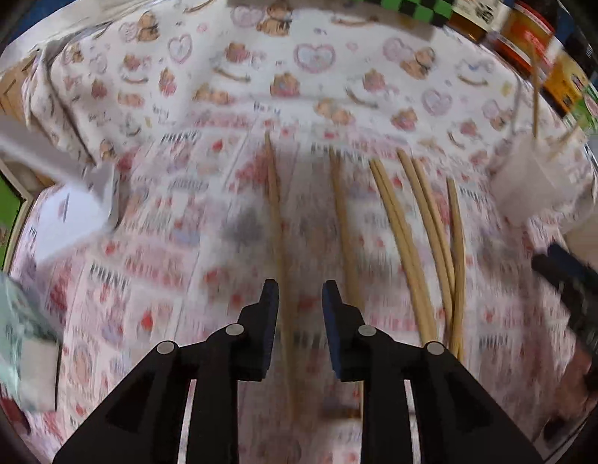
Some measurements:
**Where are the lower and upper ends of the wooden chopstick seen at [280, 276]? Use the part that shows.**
[296, 420] and [270, 130]

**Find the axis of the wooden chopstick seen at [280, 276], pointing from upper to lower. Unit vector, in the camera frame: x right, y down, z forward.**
x=0.11, y=0.89, z=-0.43

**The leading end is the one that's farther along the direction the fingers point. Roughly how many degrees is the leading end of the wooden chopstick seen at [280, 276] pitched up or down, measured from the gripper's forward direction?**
48° up

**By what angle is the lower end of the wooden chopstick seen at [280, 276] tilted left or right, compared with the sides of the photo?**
5° right

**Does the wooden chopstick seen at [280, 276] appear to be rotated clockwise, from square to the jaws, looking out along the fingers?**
No

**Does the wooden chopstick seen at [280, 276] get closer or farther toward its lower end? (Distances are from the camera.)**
Closer

